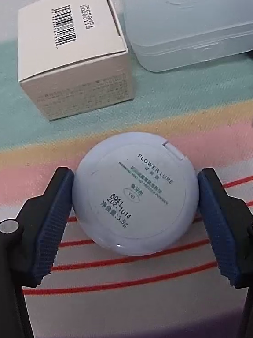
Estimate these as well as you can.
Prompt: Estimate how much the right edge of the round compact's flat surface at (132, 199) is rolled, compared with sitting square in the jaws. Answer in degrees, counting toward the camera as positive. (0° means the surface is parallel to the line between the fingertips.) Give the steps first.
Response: Normal (right, down, forward): [-0.10, -0.09, -0.99]
Line between the fingertips: [1.00, 0.01, -0.01]
Result: 5

